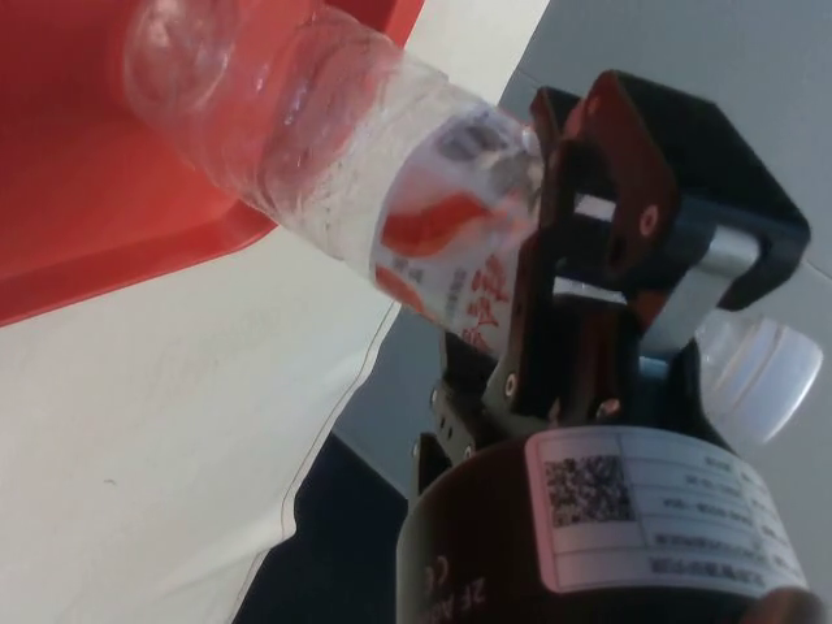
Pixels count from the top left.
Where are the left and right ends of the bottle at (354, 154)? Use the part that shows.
(135, 13) and (549, 279)
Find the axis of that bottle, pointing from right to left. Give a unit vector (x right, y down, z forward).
(-0.76, -0.54, 0.38)
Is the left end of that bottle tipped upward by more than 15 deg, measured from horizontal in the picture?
yes
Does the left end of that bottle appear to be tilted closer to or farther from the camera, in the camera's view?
farther
